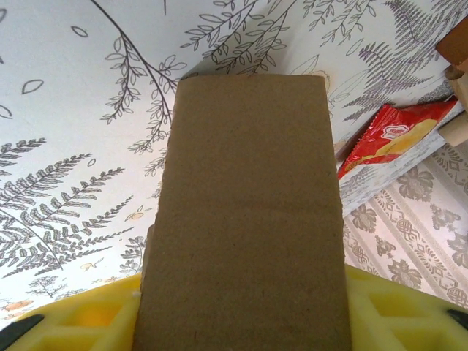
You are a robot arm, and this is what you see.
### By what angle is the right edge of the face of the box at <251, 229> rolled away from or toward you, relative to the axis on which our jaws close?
2° away

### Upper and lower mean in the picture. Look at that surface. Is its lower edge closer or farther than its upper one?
closer

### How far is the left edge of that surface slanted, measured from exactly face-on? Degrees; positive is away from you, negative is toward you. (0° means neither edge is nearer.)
-4

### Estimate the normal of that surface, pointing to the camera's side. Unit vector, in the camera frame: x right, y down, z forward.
[0.00, -0.36, -0.93]

